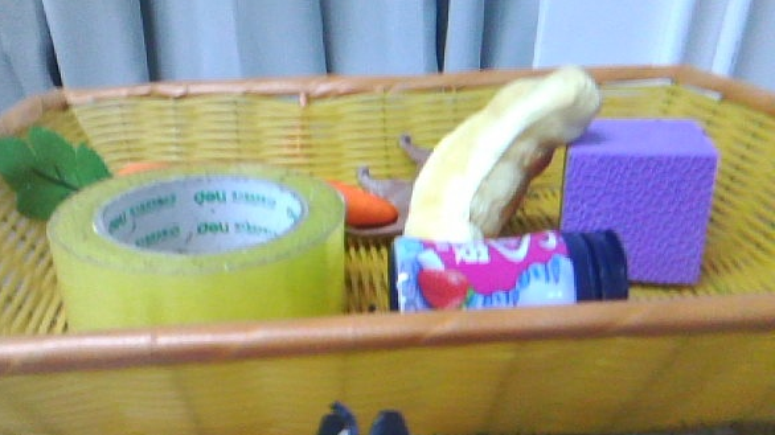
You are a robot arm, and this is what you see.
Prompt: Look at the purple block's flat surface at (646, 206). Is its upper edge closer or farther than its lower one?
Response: Closer

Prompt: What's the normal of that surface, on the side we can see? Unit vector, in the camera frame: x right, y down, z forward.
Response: [-0.23, 0.35, -0.91]

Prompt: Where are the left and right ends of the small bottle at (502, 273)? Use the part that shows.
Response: (389, 282) and (626, 262)

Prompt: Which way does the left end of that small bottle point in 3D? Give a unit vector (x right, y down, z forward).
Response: [-1.00, 0.08, -0.02]

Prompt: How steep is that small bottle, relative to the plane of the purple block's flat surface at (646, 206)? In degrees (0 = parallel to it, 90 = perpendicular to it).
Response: 17 deg

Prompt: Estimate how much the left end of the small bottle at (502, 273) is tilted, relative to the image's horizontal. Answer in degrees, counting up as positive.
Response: -5

